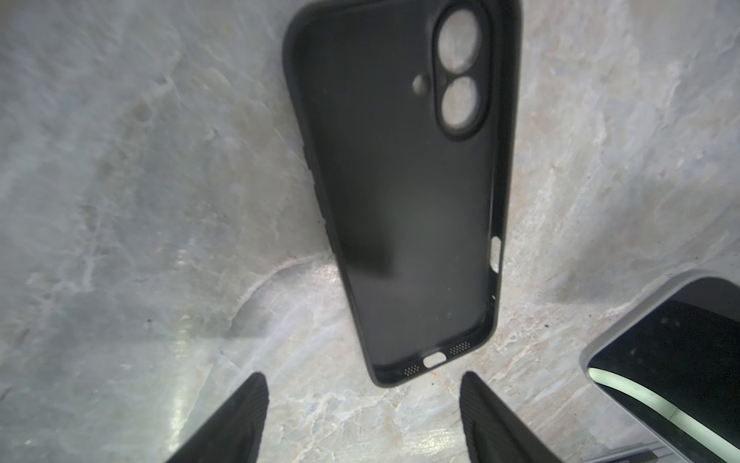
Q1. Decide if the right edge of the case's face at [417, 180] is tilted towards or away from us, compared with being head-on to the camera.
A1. away from us

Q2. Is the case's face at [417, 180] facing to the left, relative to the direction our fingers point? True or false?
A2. false

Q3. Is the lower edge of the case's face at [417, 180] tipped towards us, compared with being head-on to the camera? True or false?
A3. false

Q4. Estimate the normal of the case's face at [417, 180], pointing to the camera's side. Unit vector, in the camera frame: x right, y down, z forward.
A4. [0.31, 0.38, -0.87]

